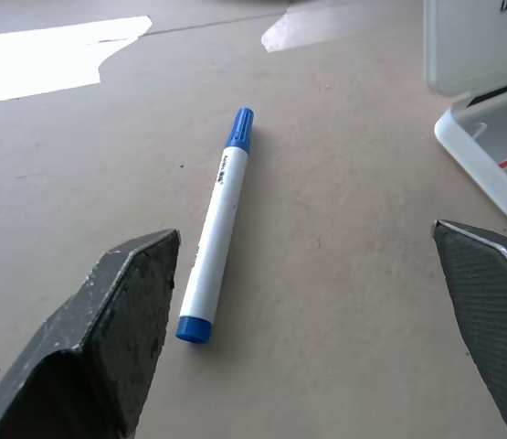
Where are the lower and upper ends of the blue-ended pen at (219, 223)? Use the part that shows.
(190, 342) and (248, 108)
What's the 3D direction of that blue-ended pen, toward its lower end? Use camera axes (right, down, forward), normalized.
(-0.16, 0.83, -0.54)
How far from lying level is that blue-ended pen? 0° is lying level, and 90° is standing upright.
1 degree
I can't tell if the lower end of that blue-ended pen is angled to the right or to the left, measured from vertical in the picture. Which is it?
left
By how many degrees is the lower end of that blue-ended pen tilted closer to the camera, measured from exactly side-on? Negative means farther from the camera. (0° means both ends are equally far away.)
34
